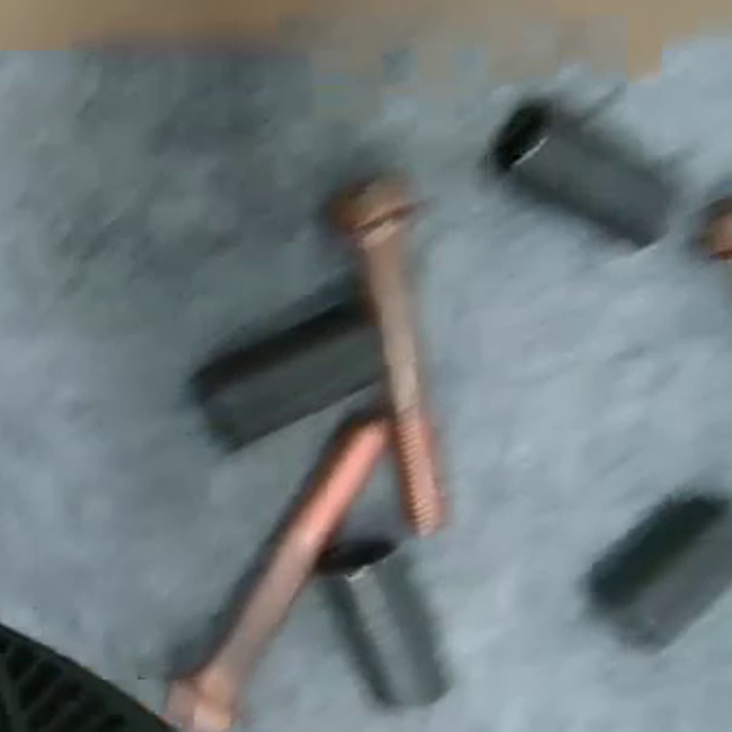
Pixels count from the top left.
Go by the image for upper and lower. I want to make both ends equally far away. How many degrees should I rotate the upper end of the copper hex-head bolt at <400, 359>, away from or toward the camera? Turn it 13 degrees away from the camera.
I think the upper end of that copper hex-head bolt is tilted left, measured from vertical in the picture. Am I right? Yep.
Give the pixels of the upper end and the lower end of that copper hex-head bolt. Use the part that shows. <370, 182> and <431, 533>
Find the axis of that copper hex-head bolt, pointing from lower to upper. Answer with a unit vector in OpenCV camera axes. x=-0.18, y=-0.96, z=-0.23
